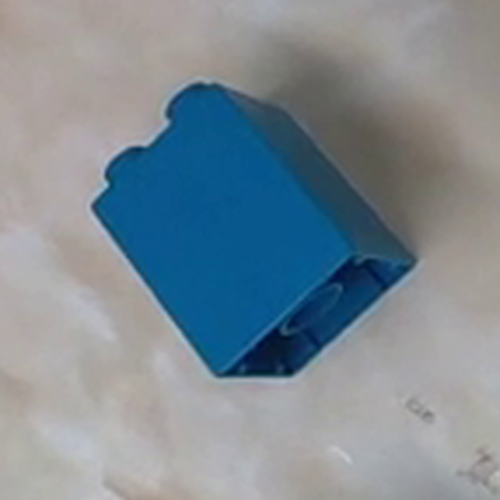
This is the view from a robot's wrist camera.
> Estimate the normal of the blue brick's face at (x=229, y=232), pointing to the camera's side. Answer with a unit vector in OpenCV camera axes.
(-0.40, -0.07, -0.91)
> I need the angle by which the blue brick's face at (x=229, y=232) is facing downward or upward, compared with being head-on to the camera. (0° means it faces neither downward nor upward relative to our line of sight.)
upward by 5°
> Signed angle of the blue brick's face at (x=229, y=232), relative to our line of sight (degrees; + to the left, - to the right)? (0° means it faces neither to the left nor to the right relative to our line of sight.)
25
